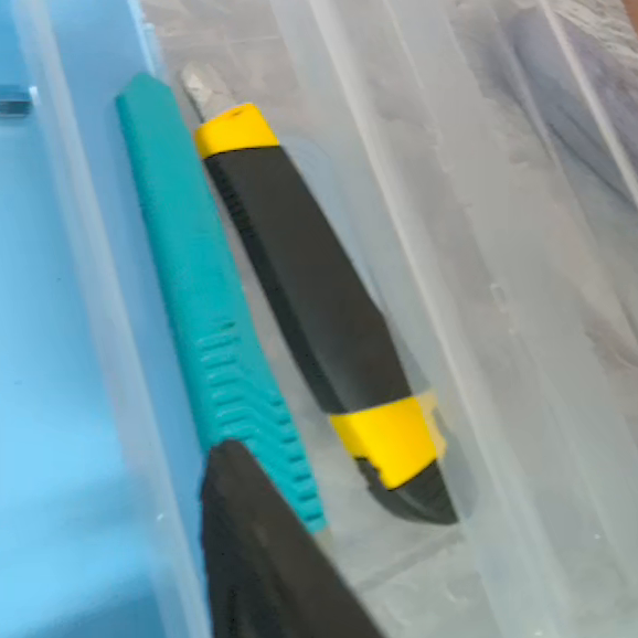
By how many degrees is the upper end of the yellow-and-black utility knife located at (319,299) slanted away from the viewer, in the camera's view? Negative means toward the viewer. -6
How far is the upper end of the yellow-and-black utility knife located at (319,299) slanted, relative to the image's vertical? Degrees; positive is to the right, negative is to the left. -26
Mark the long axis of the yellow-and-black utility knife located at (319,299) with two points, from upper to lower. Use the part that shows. (226,111) and (432,531)
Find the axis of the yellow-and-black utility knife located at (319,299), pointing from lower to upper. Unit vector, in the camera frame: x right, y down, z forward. [-0.42, -0.90, -0.11]
